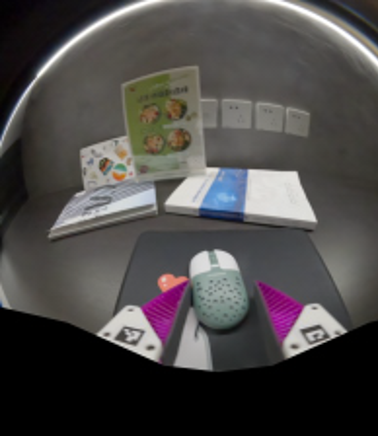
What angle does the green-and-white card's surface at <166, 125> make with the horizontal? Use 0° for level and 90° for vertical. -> 89 deg
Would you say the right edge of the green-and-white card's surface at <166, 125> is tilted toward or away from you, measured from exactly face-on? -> toward me
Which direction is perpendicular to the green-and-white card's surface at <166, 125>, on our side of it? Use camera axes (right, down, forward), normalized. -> (-0.10, 0.58, -0.81)
